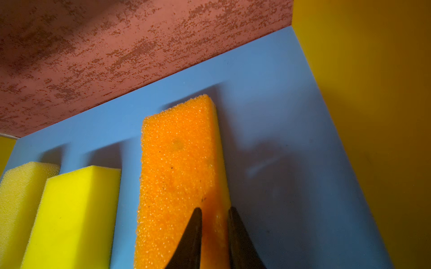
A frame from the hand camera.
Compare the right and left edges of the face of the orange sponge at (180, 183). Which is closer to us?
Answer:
the right edge
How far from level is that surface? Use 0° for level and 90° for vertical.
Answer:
1 deg
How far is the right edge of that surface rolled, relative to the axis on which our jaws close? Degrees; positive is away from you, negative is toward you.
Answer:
-23
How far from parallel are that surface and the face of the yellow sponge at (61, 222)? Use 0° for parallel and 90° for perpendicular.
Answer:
3 deg
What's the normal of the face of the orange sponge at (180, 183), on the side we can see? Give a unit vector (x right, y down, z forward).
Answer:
x=-0.37, y=-0.34, z=-0.86
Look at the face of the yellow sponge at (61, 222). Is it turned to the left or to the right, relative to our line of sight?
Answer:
to the left
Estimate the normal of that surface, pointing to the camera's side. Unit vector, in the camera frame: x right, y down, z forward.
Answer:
x=-0.33, y=-0.34, z=-0.88
